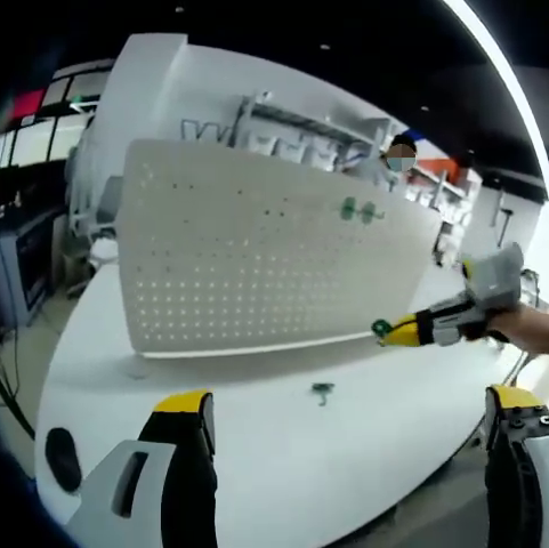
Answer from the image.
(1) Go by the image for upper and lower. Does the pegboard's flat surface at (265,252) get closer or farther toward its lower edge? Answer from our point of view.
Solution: farther
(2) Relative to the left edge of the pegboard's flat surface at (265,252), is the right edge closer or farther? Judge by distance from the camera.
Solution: farther
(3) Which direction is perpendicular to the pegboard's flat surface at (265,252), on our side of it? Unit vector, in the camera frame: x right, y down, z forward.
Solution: x=0.31, y=0.40, z=-0.86
